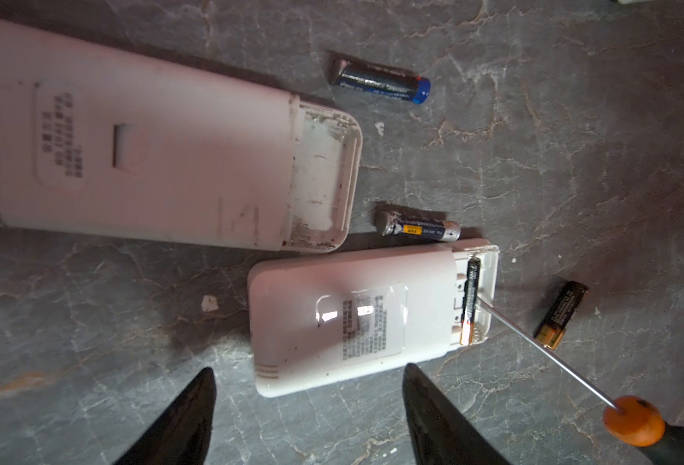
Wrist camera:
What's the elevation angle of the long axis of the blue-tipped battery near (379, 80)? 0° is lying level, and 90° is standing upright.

0°

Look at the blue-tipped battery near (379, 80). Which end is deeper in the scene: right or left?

right

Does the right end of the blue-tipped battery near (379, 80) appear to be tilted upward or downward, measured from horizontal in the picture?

down

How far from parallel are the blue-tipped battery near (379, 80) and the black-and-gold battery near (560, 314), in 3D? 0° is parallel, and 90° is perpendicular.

64°

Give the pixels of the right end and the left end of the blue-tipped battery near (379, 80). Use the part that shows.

(429, 92) and (331, 70)

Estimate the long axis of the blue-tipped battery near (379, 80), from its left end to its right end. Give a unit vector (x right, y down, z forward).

[0.92, 0.04, 0.39]

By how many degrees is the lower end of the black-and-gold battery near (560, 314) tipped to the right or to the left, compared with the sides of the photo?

left by 29°

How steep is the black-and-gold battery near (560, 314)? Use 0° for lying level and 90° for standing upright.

0°

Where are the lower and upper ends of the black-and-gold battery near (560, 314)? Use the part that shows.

(543, 345) and (578, 282)

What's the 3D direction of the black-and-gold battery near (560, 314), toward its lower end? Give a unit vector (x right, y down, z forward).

[-0.49, 0.87, -0.04]

